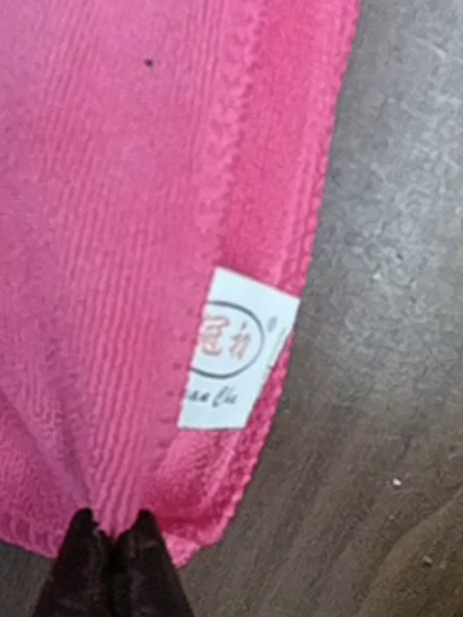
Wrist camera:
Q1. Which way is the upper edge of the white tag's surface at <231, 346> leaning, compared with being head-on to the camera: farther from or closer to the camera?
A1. closer to the camera

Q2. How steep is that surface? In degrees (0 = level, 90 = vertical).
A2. 25°

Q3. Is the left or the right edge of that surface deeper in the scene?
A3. the right edge

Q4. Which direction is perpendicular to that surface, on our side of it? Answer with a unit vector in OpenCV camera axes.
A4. (0.52, 0.29, -0.80)

